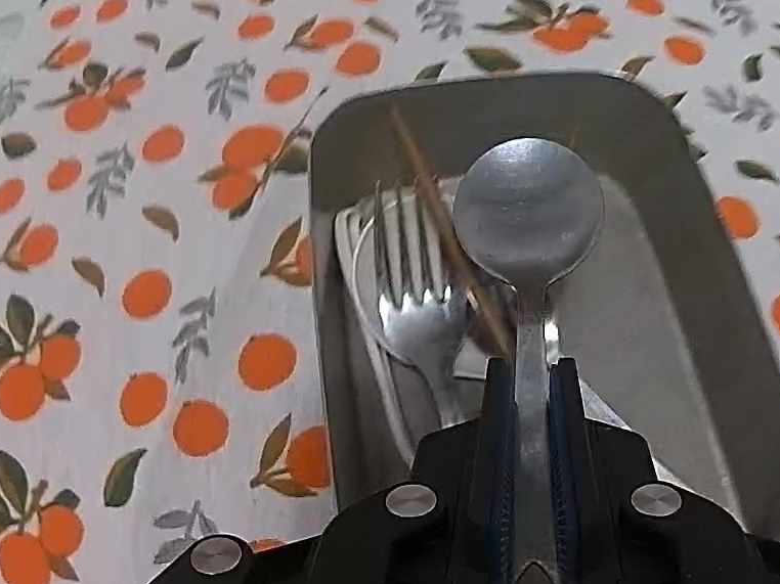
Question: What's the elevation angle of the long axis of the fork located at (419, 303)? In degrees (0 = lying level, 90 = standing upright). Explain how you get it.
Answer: Ends: lower (449, 425); upper (392, 180)
Axis, upper to lower (right, down, forward): x=0.21, y=0.97, z=-0.15
Up: x=-0.09, y=-0.45, z=-0.89
Result: 18 degrees

